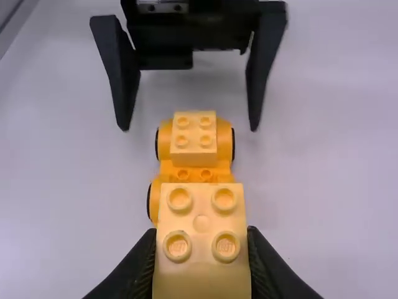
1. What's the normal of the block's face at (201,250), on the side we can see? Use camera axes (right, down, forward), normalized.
[-0.03, -0.51, -0.86]
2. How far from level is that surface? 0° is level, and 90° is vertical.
3°
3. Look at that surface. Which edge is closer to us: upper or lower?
the lower edge
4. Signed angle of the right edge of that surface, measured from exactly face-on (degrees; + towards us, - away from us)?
1
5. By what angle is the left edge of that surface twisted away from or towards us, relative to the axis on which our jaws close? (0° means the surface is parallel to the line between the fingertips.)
0°
